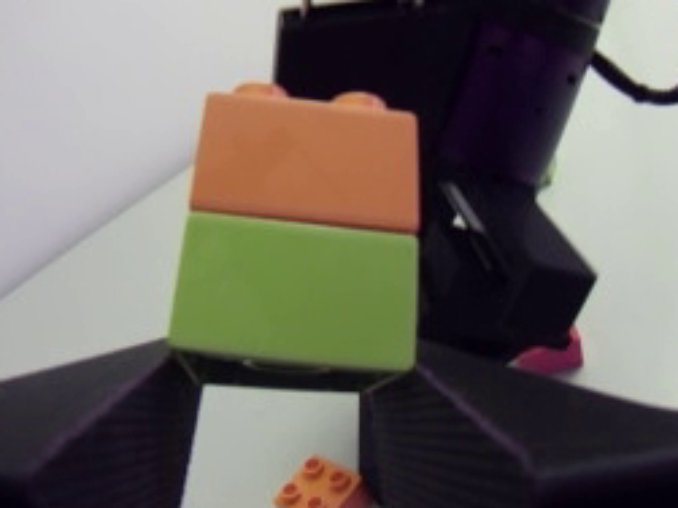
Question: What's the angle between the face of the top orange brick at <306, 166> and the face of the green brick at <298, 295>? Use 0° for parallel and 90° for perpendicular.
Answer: 2°

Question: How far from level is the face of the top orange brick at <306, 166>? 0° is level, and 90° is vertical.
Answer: 52°

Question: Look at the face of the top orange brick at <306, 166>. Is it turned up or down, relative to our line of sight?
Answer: up

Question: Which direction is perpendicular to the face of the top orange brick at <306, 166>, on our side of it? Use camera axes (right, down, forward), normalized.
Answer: [0.14, -0.20, -0.97]

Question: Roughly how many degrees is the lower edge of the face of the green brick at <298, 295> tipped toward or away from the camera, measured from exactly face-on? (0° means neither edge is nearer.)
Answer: 10° toward

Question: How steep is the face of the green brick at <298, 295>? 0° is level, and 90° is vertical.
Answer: 49°

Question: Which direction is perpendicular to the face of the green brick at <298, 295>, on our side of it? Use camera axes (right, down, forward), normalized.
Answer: [0.11, -0.24, -0.97]

